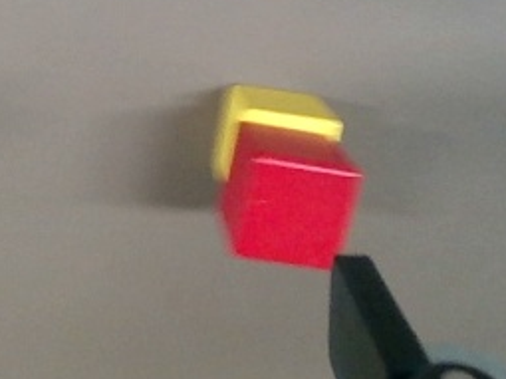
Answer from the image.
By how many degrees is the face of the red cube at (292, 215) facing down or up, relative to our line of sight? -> down by 28°
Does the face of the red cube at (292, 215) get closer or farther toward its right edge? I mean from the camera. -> farther
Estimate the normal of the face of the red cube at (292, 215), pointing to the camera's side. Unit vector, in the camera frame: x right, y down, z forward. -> (0.14, 0.43, -0.89)
